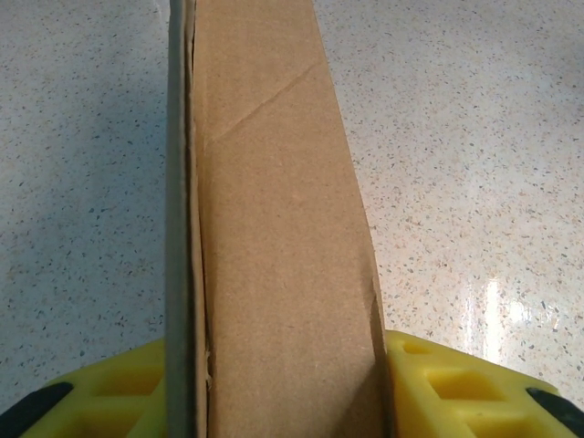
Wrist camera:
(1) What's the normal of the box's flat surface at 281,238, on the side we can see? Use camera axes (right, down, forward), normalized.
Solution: x=0.18, y=-0.47, z=-0.86
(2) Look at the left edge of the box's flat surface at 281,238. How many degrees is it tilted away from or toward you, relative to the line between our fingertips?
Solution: 11° toward me
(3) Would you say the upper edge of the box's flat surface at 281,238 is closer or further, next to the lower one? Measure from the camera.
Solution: Further
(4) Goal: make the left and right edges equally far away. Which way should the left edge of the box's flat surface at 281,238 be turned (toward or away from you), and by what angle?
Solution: Turn it 10° away from me
